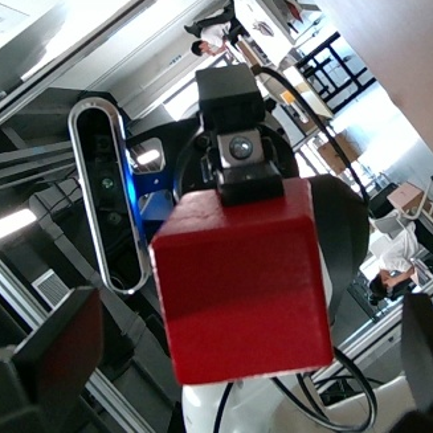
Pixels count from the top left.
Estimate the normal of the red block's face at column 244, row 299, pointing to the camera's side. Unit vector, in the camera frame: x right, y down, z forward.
(-0.11, 0.33, -0.94)

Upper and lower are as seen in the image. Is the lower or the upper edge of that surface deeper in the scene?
lower

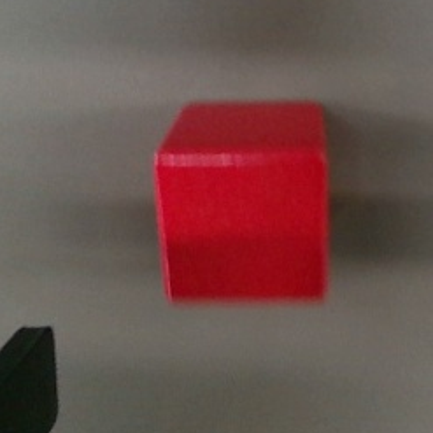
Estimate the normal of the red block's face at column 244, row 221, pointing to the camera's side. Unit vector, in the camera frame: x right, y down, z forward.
(-0.11, 0.46, -0.88)

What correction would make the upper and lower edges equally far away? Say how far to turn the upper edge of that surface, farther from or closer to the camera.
turn it farther from the camera by 28 deg

